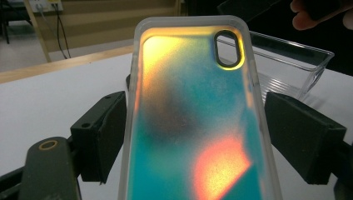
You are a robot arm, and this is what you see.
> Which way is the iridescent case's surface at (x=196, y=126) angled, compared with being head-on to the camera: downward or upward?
up
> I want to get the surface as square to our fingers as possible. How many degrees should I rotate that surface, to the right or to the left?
turn it 1° right
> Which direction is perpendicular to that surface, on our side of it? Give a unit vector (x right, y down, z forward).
[-0.01, -0.39, -0.92]
